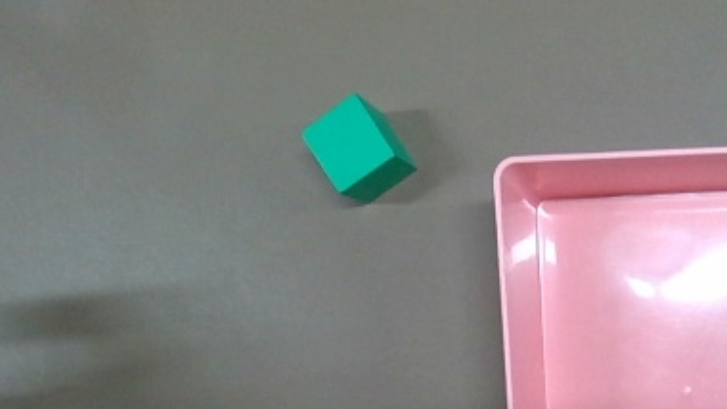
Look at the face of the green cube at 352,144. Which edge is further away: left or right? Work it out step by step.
Normal (right, down, forward): (-0.38, -0.08, -0.92)
Result: The left edge.

